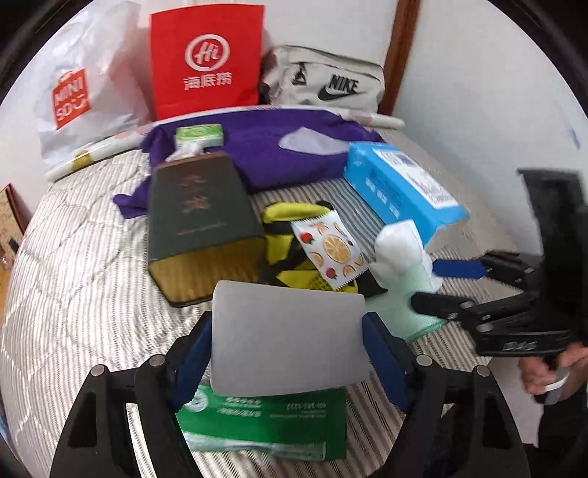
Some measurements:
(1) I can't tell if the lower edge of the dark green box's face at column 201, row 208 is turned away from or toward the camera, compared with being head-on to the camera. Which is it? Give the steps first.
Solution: Normal (right, down, forward): (0.14, -0.66, -0.74)
Result: toward the camera
